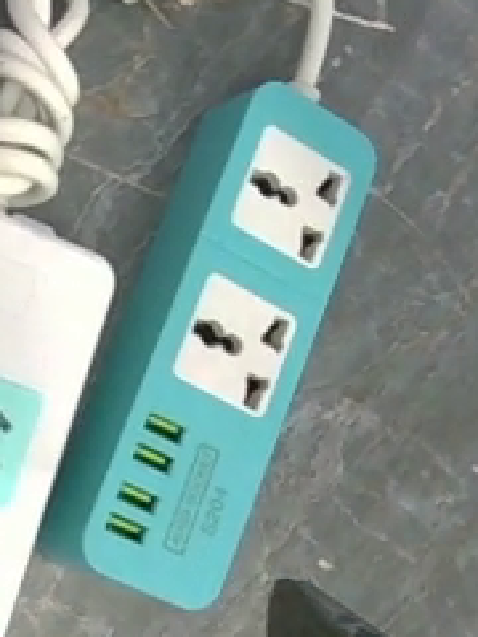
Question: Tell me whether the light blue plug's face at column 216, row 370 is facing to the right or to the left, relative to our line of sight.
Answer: right

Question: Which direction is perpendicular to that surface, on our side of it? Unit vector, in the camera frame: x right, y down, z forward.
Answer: x=0.52, y=-0.09, z=-0.85

